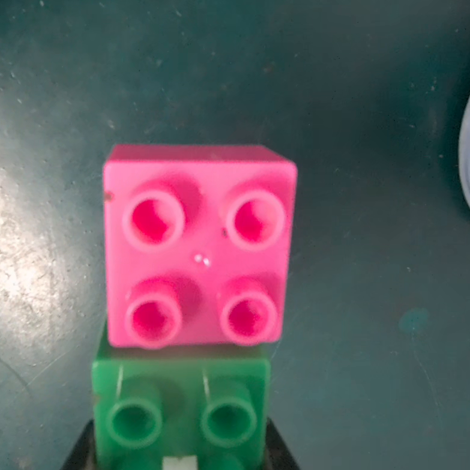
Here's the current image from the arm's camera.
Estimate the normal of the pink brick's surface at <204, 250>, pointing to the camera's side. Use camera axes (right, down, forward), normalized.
(0.20, 0.26, -0.95)
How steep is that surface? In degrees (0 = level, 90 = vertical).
5°.
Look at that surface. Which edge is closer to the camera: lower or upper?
Upper.
